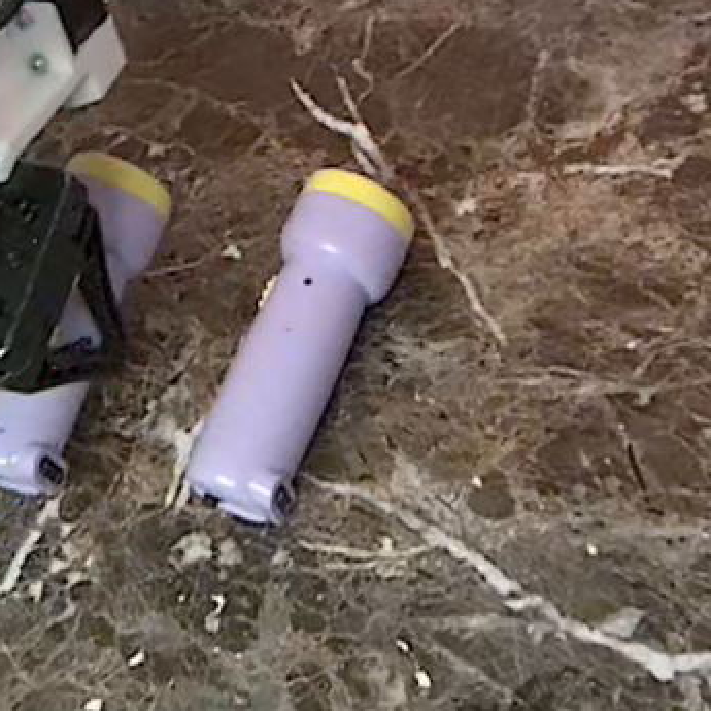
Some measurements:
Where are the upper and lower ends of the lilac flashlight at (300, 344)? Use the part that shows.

(371, 180) and (226, 512)

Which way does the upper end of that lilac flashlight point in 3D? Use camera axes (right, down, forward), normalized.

[0.40, -0.88, 0.26]

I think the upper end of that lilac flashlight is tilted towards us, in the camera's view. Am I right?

nope

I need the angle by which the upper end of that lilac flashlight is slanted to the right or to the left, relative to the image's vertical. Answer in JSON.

{"direction": "right", "degrees": 23}

